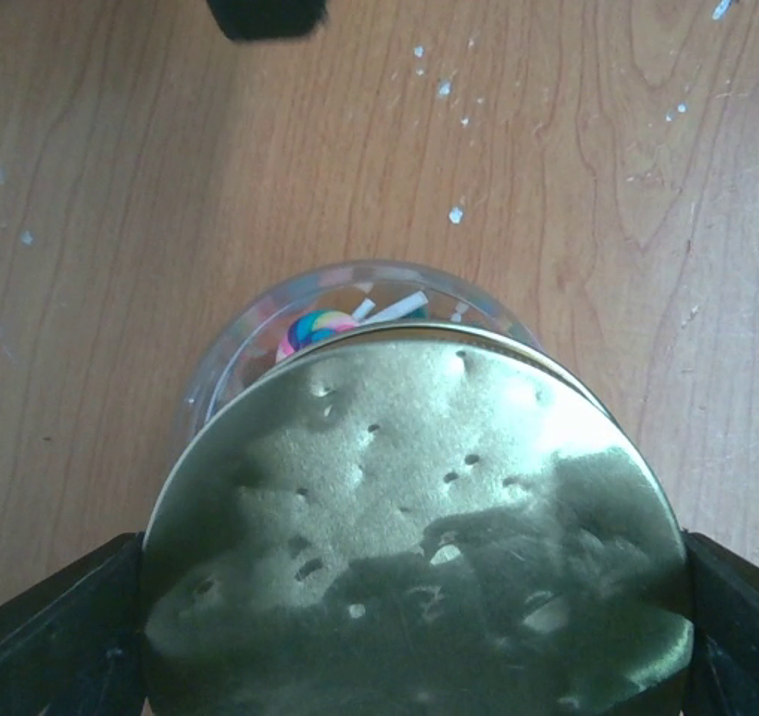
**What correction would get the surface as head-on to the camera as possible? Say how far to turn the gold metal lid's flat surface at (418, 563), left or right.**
Turn it right by 3 degrees

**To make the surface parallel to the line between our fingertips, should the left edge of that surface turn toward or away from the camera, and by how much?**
Turn it toward the camera by 3 degrees

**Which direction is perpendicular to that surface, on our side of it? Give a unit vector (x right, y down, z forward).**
(-0.11, 0.02, -0.99)

